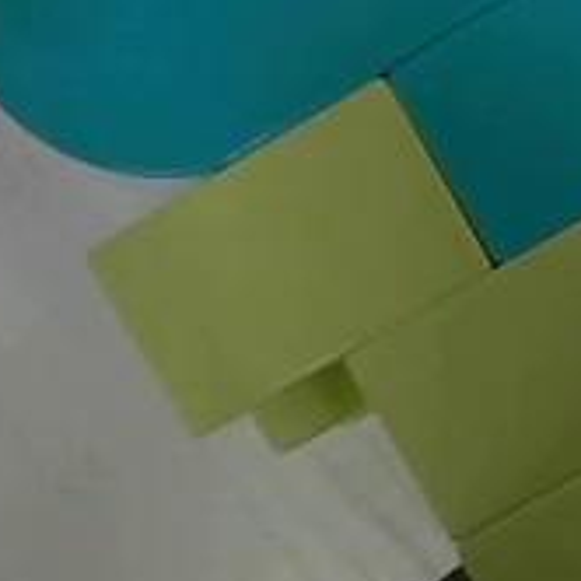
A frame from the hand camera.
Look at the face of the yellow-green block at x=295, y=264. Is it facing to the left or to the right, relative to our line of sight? Left.
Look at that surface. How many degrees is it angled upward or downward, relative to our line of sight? Down by 4 degrees.
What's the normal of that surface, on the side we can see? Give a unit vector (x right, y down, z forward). x=-0.37, y=0.07, z=-0.93
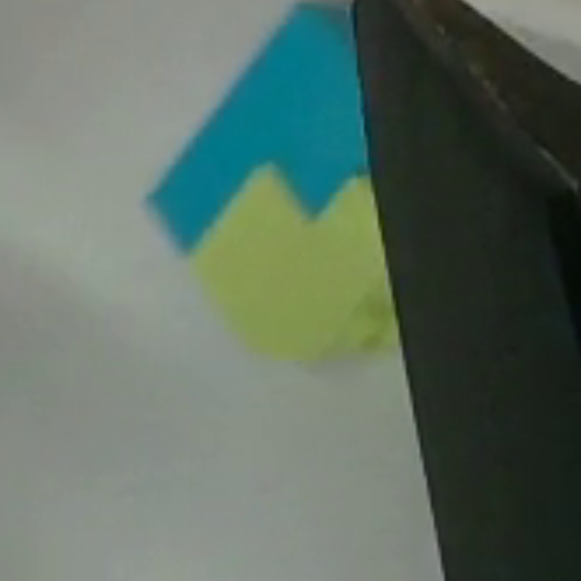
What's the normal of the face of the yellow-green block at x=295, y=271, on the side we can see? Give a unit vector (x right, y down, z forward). x=-0.60, y=0.01, z=-0.80
